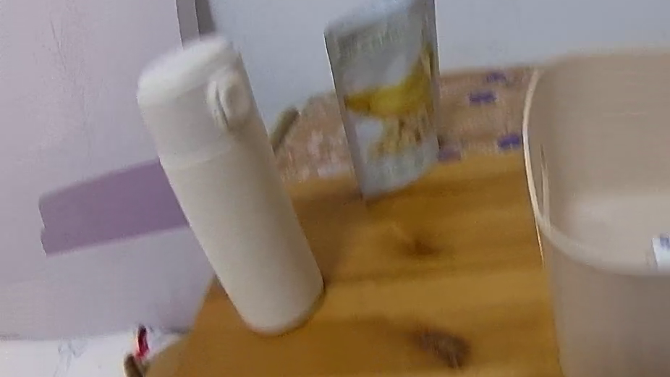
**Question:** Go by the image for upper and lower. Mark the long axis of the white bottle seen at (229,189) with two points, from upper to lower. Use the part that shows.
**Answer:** (177,48) and (296,326)

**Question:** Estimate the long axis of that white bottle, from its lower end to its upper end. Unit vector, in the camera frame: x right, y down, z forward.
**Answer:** (-0.28, -0.80, -0.53)

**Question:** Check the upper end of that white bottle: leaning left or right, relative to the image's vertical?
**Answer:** left

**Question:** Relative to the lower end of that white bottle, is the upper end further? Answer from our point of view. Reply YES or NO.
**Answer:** NO

